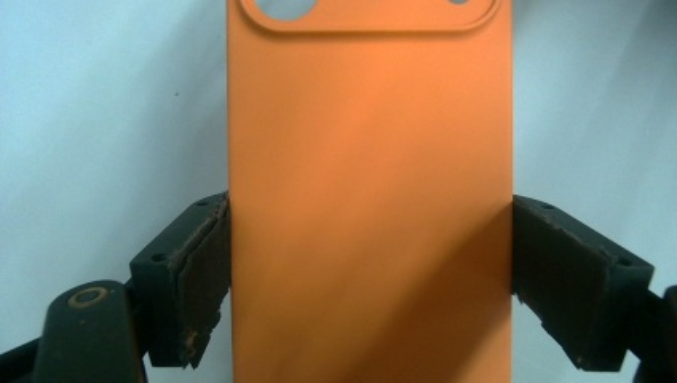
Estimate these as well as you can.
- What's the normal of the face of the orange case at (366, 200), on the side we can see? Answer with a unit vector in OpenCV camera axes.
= (0.03, 0.03, -1.00)
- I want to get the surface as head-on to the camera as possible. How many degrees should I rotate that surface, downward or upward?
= Turn it up by 3 deg
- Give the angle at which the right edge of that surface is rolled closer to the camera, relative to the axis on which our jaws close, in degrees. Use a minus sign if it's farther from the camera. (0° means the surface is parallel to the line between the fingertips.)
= -2
